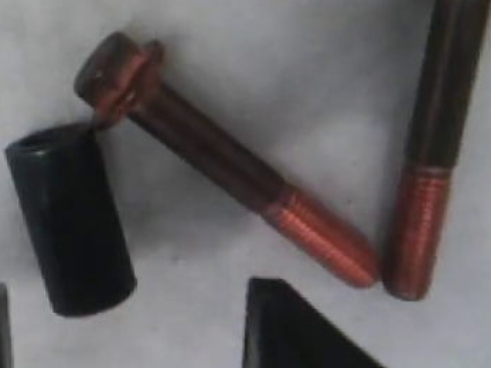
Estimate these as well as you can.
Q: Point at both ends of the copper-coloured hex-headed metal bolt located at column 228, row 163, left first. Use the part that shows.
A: column 92, row 54 and column 376, row 281
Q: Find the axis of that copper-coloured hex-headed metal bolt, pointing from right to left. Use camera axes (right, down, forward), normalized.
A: (-0.71, -0.57, -0.42)
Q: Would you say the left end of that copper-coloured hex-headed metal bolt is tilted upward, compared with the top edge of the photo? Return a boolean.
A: true
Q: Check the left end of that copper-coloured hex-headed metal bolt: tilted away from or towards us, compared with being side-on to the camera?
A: towards us
